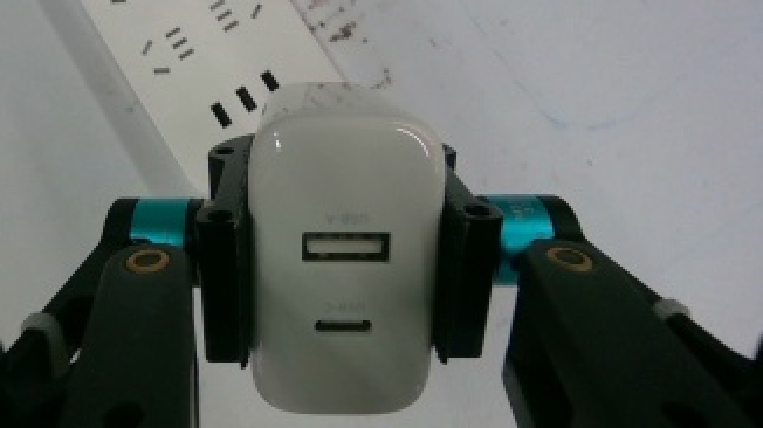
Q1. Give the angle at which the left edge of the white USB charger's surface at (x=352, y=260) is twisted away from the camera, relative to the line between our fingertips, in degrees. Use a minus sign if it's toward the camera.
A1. 1

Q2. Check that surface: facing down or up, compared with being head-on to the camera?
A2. Down

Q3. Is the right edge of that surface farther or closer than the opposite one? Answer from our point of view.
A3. Farther

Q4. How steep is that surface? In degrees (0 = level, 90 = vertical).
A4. 20°

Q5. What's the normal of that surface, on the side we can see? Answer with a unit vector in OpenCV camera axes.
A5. (0.18, 0.35, -0.92)

